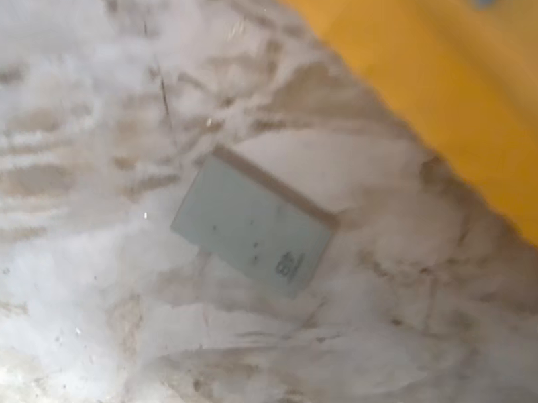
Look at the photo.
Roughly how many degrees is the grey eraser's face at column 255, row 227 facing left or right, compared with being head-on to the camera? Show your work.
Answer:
Normal (right, down, forward): (0.24, -0.02, -0.97)
Result: right by 12 deg
